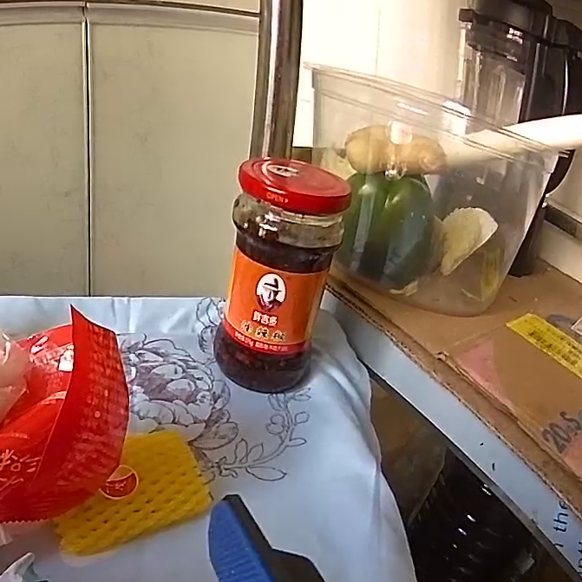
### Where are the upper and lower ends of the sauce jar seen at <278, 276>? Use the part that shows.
<298, 161> and <251, 390>

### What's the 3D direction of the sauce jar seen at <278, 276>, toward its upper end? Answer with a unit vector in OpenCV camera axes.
x=0.22, y=-0.86, z=-0.46

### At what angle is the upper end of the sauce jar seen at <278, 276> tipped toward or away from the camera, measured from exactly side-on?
toward by 27°

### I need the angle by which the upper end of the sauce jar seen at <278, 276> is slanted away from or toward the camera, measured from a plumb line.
away by 1°

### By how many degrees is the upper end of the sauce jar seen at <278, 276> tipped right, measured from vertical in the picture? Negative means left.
12

